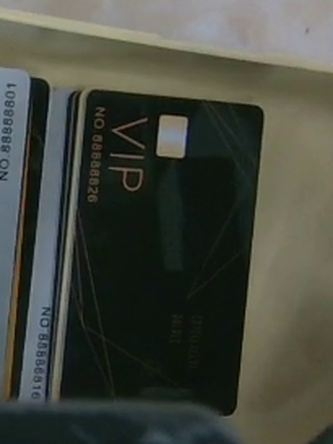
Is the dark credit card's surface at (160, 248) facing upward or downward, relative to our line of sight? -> Down.
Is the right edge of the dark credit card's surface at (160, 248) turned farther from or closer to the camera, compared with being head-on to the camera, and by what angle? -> 40 degrees farther.
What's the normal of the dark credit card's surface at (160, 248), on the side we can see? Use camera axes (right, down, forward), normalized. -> [0.64, 0.11, -0.76]
